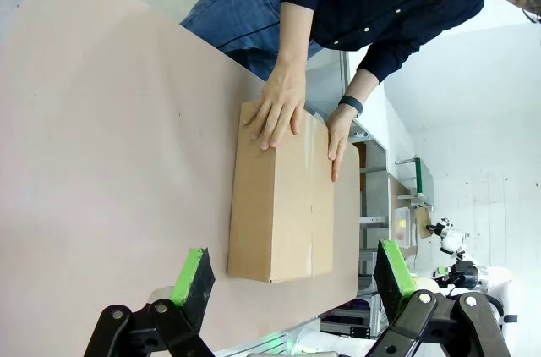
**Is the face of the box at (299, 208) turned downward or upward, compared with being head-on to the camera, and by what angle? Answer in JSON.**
{"direction": "up", "degrees": 1}

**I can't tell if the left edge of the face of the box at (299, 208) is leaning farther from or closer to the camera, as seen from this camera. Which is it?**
Closer.

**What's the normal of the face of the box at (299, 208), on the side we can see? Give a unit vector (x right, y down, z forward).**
[0.80, -0.06, -0.60]

